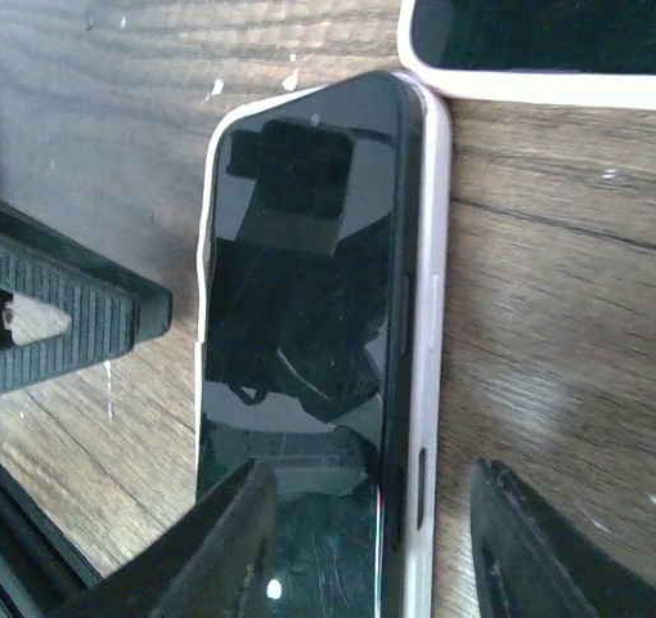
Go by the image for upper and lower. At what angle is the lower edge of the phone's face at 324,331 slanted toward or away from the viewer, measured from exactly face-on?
3 degrees toward

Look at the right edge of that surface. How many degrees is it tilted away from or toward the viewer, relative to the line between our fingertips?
35 degrees toward

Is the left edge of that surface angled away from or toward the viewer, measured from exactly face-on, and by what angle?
41 degrees away

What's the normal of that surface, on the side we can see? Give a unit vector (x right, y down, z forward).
(-0.65, -0.08, -0.76)

